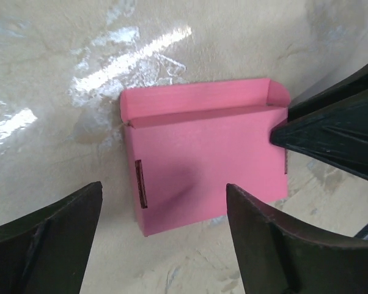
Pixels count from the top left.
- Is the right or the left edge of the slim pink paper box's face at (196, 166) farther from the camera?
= Right
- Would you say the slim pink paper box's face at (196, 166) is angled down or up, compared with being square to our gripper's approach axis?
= Up
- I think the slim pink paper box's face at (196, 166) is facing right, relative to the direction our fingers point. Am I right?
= Yes
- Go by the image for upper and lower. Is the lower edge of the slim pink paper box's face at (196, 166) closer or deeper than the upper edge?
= Deeper
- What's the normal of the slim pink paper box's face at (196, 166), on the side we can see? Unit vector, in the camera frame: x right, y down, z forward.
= x=0.35, y=0.16, z=-0.92
